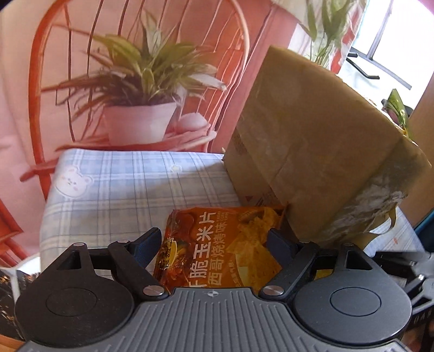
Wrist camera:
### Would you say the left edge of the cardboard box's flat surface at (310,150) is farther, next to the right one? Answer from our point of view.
Yes

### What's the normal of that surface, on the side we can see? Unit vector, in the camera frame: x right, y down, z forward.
(-0.91, -0.01, -0.41)

